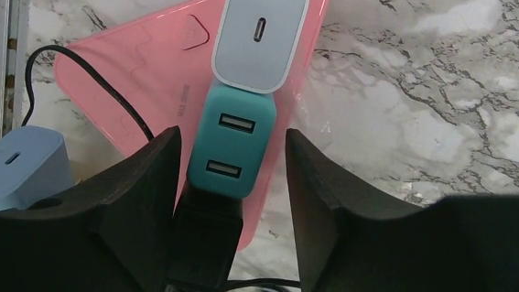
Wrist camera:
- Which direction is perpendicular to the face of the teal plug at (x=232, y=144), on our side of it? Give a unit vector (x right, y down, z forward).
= [-0.02, 0.34, -0.94]
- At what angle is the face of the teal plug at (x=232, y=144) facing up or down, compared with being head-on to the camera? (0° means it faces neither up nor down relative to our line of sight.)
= Down by 20 degrees.
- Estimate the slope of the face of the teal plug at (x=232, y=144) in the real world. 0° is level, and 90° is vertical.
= 8 degrees.
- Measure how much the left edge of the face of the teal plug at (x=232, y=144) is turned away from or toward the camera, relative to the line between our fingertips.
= Away from the camera by 3 degrees.
